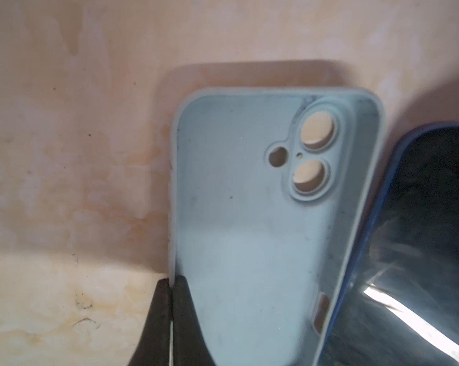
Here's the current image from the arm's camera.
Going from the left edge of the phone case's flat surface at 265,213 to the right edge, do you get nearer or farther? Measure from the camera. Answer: farther
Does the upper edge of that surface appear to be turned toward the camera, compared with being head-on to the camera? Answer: yes
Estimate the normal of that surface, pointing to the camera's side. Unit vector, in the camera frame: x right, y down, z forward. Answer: [0.29, 0.33, -0.90]
